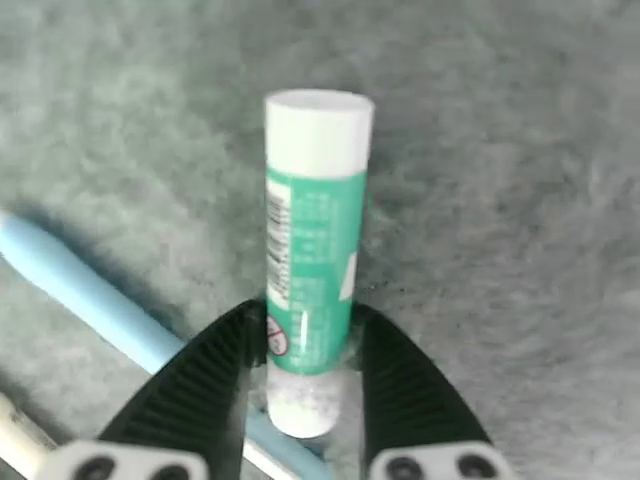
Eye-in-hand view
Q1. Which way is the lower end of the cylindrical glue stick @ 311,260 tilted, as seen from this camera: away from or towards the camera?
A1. away

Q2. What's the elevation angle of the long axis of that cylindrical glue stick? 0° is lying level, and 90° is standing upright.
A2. 1°

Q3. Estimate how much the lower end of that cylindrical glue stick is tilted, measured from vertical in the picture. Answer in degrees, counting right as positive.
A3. -3

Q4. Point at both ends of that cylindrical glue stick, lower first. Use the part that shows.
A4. 303,437 and 319,89

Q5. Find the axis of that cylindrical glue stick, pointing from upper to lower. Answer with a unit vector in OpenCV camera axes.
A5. x=-0.05, y=0.86, z=0.51

